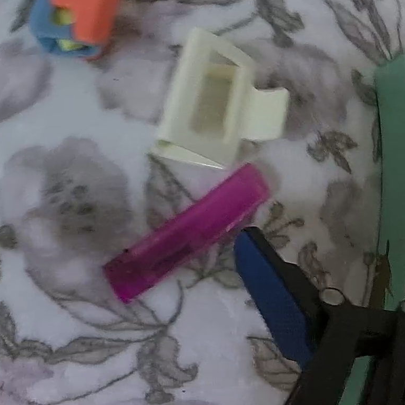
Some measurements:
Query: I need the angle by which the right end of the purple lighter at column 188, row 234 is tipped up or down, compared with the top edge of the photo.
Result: Up by 35°
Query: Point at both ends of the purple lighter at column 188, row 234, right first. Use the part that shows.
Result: column 263, row 177 and column 110, row 285
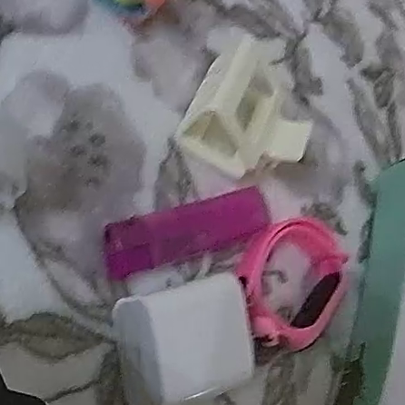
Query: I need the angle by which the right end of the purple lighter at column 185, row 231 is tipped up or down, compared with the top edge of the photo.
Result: Up by 17°
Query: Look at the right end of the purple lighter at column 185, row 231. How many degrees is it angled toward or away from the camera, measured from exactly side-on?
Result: Away from the camera by 38°
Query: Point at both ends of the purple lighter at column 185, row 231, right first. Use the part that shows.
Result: column 266, row 206 and column 103, row 255
